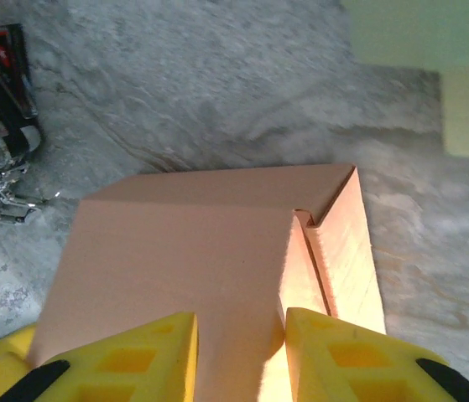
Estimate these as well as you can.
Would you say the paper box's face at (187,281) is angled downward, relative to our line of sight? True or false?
False.
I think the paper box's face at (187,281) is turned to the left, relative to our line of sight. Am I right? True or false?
True.
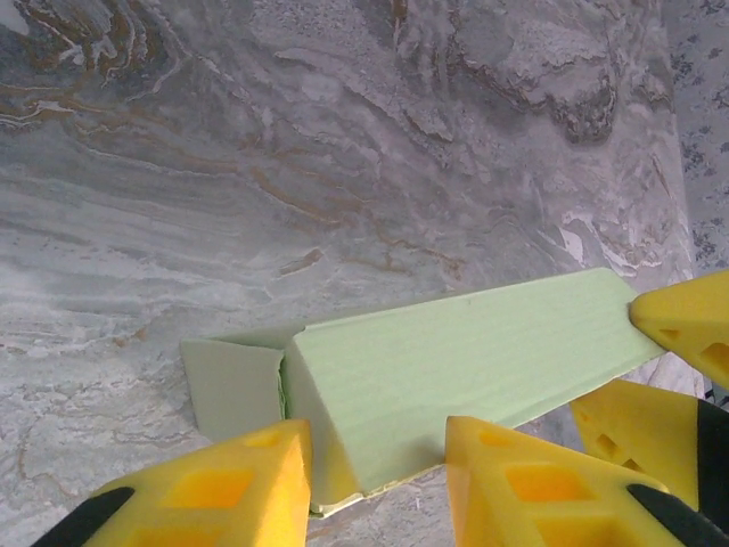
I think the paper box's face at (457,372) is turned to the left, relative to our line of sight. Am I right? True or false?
False.
